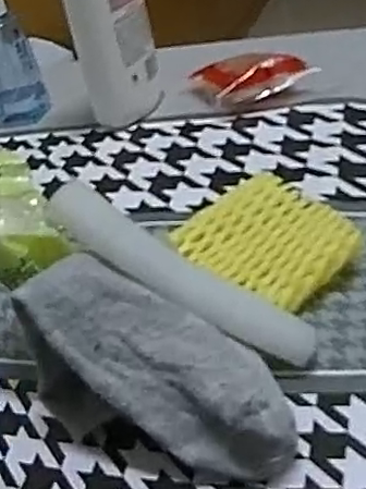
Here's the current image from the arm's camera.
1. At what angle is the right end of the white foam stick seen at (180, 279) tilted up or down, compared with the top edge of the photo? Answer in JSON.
{"direction": "down", "degrees": 31}
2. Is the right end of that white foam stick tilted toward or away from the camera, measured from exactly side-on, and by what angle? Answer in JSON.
{"direction": "away", "degrees": 2}
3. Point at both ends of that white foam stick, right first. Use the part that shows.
(312, 355) and (50, 198)
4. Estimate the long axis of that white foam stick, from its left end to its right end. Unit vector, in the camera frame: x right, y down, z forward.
[0.86, 0.52, 0.02]
